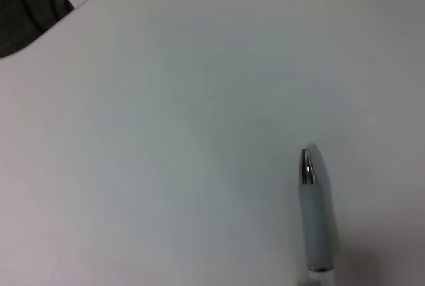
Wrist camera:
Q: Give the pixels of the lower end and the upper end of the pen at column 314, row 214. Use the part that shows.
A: column 323, row 285 and column 305, row 148
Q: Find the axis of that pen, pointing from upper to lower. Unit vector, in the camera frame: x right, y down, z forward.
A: [0.11, 0.99, -0.04]
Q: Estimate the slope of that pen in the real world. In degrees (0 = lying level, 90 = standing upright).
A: 4°
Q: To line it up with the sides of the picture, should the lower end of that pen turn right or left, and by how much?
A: turn it left by 8°
